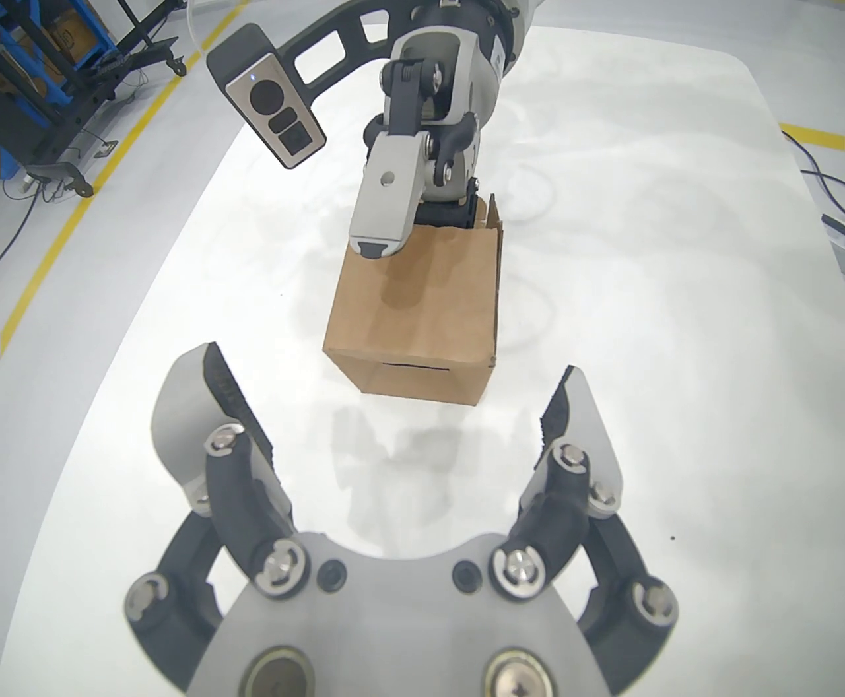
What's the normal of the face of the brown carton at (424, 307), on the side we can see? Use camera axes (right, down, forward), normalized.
[-0.08, -0.36, -0.93]
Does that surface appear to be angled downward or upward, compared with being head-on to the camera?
Up.
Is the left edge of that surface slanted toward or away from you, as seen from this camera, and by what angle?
Away by 5°.
